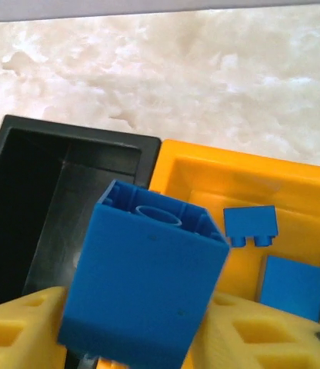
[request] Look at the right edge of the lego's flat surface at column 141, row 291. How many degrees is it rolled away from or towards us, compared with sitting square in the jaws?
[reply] Towards us by 7°
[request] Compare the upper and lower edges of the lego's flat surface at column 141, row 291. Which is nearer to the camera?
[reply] The upper edge
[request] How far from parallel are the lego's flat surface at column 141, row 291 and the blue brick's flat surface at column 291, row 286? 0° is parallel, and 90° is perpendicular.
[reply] 29°
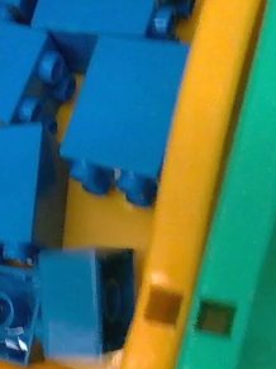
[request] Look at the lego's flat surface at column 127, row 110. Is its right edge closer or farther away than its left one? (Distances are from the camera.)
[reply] Closer
